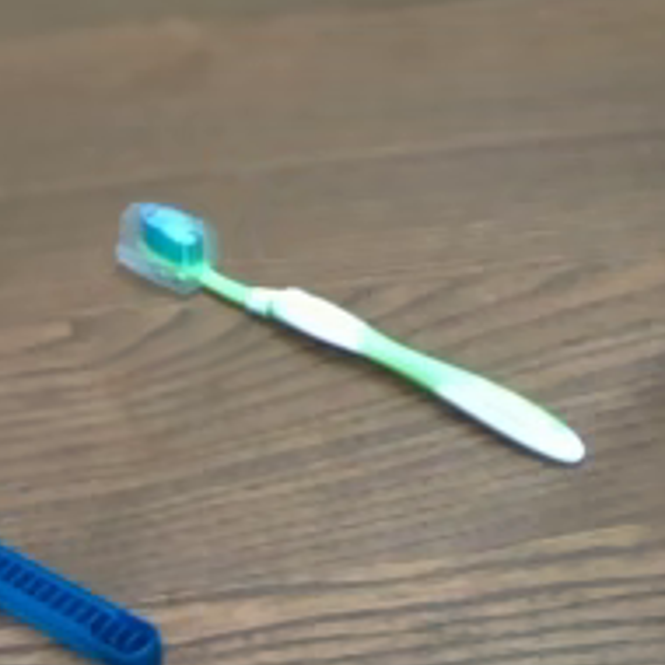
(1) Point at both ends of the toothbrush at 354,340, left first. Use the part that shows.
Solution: 116,229 and 586,447
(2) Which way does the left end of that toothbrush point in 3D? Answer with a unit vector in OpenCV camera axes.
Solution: (-0.76, -0.36, 0.55)
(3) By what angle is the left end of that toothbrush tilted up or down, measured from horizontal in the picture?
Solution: 25° up
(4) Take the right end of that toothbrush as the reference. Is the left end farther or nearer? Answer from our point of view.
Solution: farther
